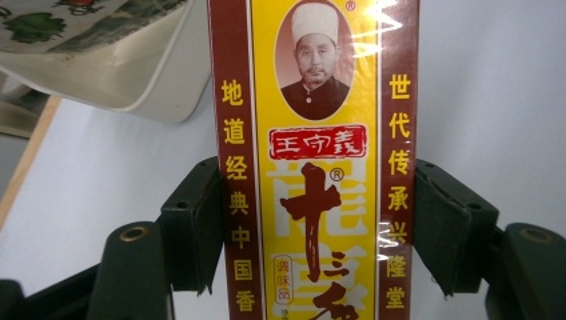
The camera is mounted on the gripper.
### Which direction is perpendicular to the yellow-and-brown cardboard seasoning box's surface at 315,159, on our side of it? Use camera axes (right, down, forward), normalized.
(-0.03, 0.16, -0.99)

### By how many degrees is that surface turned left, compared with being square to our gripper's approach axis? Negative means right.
1

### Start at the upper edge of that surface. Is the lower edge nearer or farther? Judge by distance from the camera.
farther

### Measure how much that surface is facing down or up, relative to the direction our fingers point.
9° up

